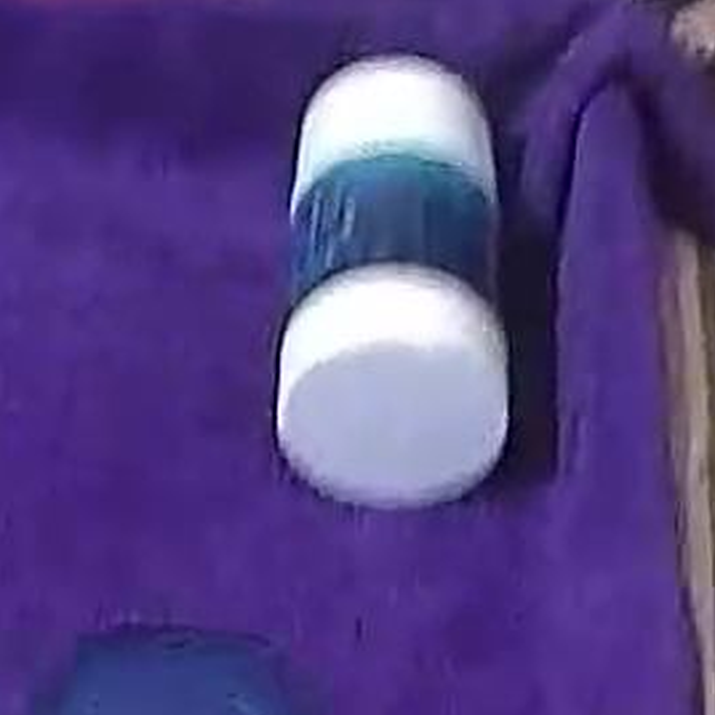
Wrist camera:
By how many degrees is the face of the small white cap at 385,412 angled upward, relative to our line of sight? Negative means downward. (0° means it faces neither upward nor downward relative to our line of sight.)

-41

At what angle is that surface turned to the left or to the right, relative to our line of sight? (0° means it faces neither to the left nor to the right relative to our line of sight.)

left by 3°

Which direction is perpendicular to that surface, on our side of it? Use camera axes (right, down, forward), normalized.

[-0.06, 0.64, -0.77]

